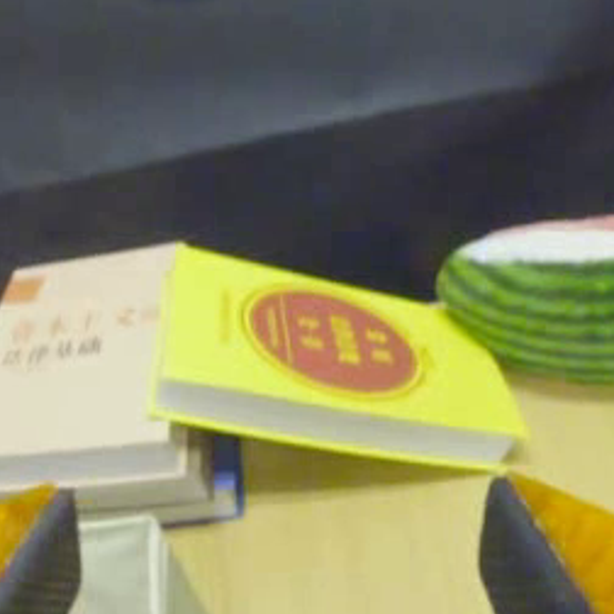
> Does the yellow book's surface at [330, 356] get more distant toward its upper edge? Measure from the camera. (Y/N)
Y
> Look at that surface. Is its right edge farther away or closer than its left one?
farther away
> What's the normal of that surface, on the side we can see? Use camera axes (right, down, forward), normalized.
[0.36, -0.79, -0.50]
